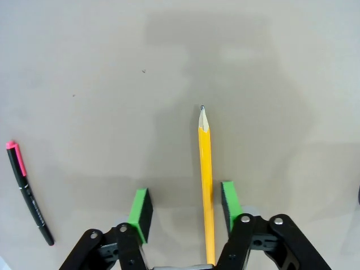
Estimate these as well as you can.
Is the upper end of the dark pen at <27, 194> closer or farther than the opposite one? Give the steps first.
Ends: upper <10, 141>; lower <52, 244>
Axis, lower to upper (right, down, forward): x=-0.04, y=-0.95, z=-0.32
Result: closer
